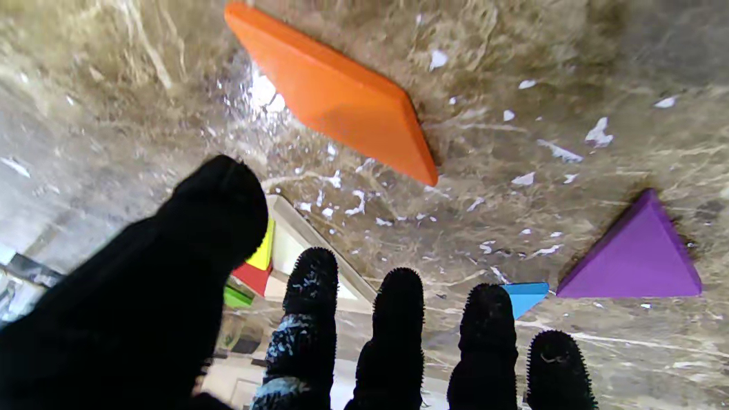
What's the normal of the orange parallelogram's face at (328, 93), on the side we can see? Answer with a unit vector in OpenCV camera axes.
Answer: x=-0.36, y=0.79, z=-0.49
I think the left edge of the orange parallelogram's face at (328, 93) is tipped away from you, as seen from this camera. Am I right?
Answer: yes
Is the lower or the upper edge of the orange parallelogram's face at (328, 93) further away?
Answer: the lower edge
